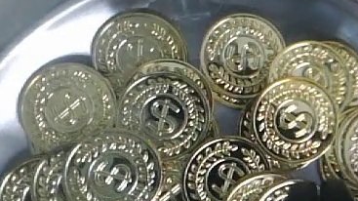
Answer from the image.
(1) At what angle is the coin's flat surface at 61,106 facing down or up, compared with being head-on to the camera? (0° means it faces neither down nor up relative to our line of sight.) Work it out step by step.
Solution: Normal (right, down, forward): [-0.16, -0.01, -0.99]
Result: 0°
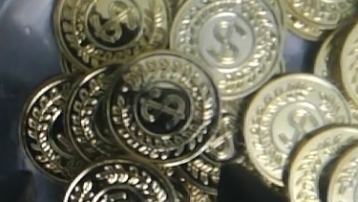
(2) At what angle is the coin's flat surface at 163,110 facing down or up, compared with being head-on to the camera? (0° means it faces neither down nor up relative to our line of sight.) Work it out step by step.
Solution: Normal (right, down, forward): [0.14, 0.12, -0.98]
Result: down by 8°
